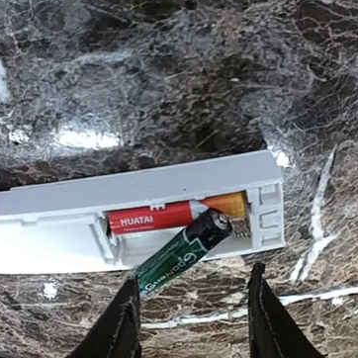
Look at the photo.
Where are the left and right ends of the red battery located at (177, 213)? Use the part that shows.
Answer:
(109, 226) and (244, 198)
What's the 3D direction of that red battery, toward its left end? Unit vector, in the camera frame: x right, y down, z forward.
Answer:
x=-0.97, y=0.22, z=0.13
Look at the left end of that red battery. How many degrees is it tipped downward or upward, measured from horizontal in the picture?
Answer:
down by 12 degrees
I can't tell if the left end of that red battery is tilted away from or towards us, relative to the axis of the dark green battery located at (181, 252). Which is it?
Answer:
towards
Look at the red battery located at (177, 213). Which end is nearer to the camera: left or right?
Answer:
right
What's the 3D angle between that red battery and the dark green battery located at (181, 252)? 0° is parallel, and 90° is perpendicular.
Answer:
33 degrees
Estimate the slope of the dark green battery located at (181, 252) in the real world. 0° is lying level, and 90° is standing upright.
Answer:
1 degree
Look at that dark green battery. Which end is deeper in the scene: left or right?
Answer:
left
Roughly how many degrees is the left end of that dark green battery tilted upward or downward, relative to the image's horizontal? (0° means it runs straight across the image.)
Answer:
down by 38 degrees
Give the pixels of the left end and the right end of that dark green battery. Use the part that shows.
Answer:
(134, 287) and (226, 216)
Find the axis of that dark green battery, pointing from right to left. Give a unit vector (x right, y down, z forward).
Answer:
x=-0.67, y=0.64, z=0.38
